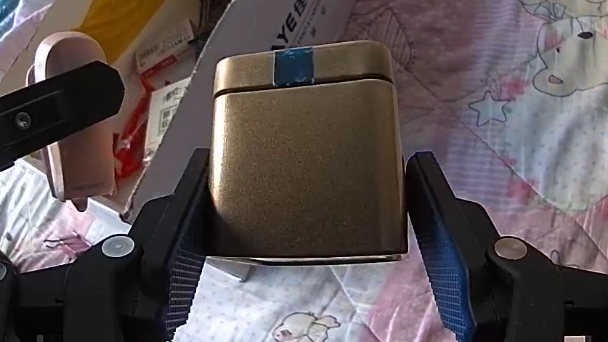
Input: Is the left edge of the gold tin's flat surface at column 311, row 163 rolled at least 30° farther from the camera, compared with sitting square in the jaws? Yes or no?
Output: No
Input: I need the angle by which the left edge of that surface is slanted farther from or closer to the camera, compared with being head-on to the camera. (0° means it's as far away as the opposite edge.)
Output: 13° farther from the camera
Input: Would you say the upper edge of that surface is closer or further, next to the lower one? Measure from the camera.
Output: Further
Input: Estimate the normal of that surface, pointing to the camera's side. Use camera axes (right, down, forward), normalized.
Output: [-0.24, -0.19, -0.95]
